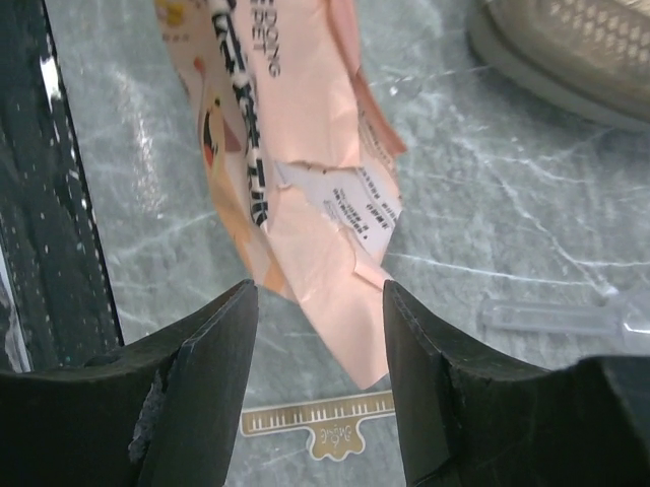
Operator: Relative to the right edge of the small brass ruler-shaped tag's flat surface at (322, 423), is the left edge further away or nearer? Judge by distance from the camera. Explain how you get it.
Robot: Normal (right, down, forward): x=0.17, y=0.01, z=-0.99
Result: nearer
